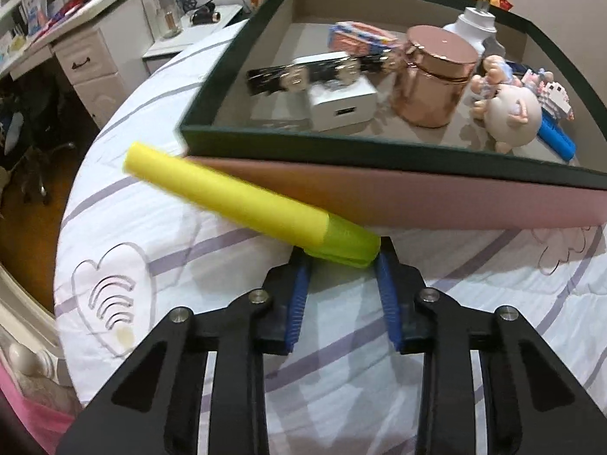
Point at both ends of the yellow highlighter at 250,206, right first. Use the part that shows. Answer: 378,253 and 128,150
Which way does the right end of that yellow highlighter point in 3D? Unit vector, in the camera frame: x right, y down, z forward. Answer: x=0.91, y=0.33, z=0.24
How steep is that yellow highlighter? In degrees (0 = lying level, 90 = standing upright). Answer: 22 degrees
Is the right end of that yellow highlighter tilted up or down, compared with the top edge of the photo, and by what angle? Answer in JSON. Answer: {"direction": "down", "degrees": 22}
